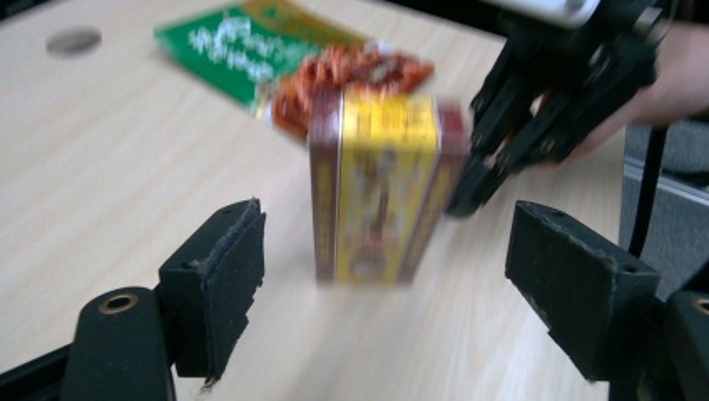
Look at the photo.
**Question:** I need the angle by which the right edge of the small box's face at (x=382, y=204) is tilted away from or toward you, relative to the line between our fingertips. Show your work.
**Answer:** Normal (right, down, forward): x=-0.02, y=0.78, z=-0.62
Line between the fingertips: x=1.00, y=0.00, z=0.00
Result: Toward by 1 degree.

